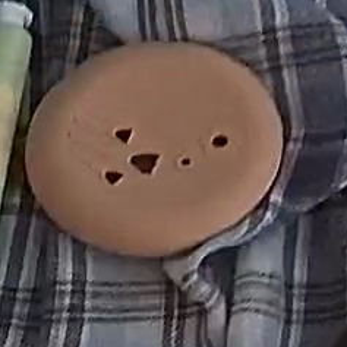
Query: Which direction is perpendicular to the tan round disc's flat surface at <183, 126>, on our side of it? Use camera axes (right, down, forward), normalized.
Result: (0.08, -0.35, -0.93)
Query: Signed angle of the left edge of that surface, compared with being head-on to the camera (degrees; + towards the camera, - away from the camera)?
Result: 5
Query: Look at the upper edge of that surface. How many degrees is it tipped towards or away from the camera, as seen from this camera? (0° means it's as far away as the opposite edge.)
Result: Away from the camera by 24°.
